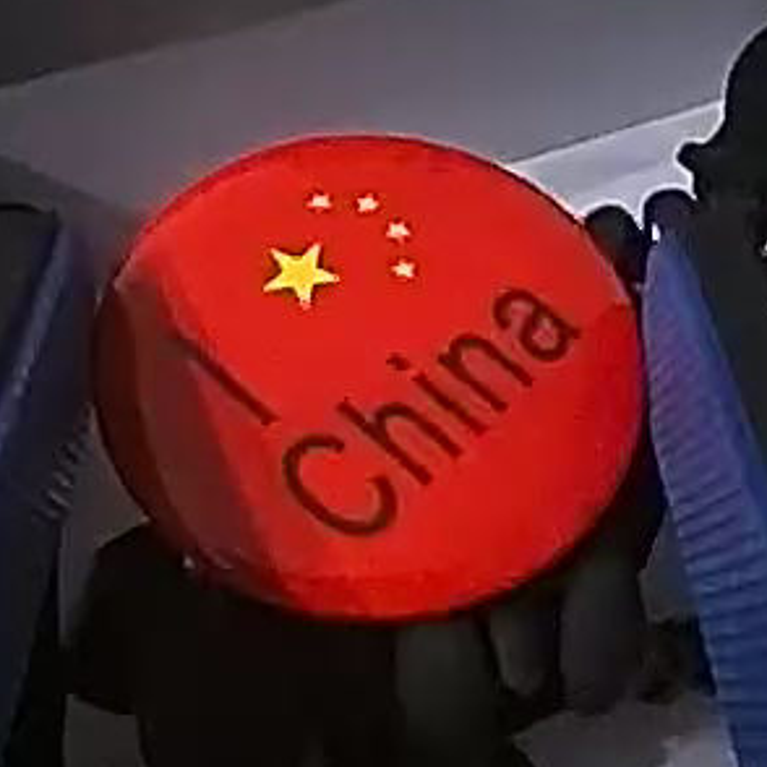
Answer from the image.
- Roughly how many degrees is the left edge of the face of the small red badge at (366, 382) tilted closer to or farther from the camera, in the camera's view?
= closer by 3 degrees
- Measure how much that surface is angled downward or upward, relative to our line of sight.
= up by 20 degrees
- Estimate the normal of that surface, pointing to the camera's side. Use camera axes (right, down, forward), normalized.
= (0.05, -0.34, -0.94)
